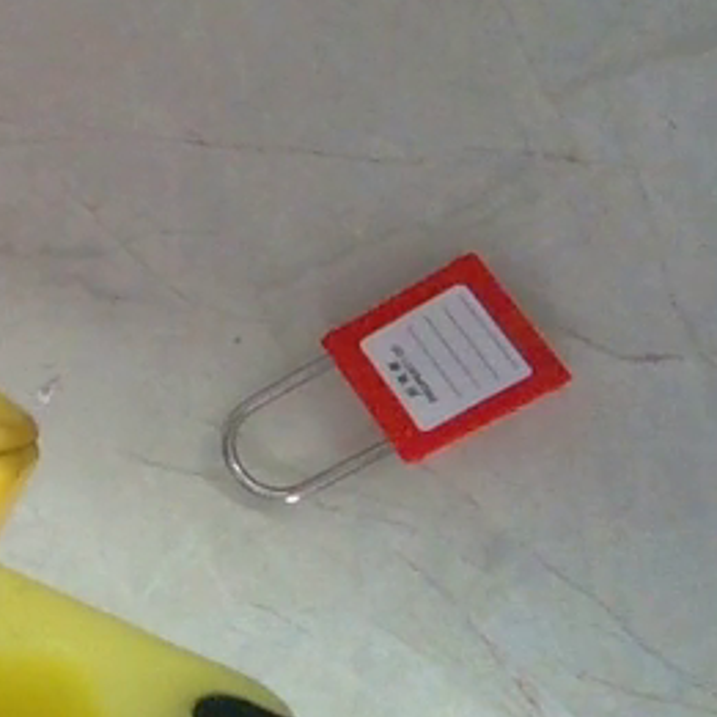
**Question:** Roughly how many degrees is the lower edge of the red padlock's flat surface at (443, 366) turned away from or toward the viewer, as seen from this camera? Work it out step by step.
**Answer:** Normal (right, down, forward): (-0.05, 0.03, -1.00)
Result: Away from the viewer by 2 deg

